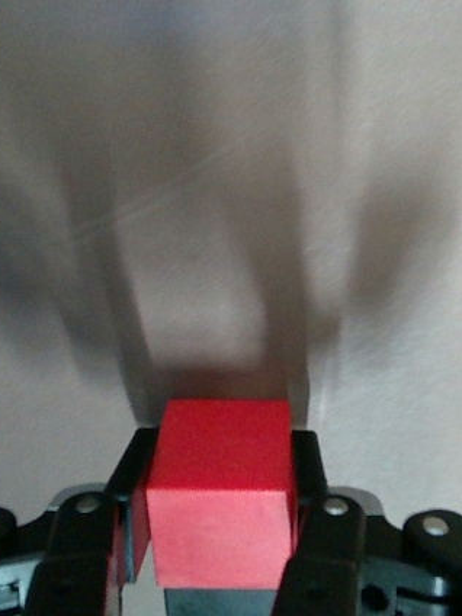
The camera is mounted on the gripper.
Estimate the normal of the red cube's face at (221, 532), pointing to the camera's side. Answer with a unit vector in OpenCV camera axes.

(-0.07, 0.37, -0.93)

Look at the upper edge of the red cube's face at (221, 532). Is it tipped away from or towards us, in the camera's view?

Towards.

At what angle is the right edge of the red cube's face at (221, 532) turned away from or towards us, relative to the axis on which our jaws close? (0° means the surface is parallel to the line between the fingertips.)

Towards by 1 deg.

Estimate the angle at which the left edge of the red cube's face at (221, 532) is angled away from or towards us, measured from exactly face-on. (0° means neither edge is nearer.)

Away by 6 deg.

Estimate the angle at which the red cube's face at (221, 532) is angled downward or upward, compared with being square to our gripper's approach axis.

Down by 13 deg.

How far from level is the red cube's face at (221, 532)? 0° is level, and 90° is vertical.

8 deg.

